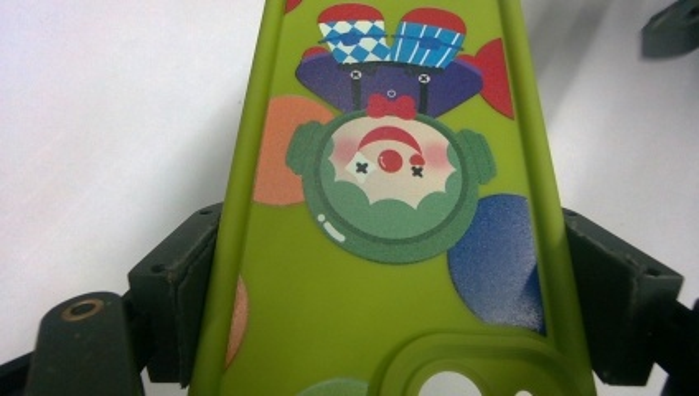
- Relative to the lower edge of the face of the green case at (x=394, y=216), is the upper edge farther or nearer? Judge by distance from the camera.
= Farther
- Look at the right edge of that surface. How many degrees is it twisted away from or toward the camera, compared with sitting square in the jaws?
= Away from the camera by 1°
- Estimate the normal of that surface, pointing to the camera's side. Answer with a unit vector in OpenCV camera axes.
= [0.01, -0.38, -0.92]
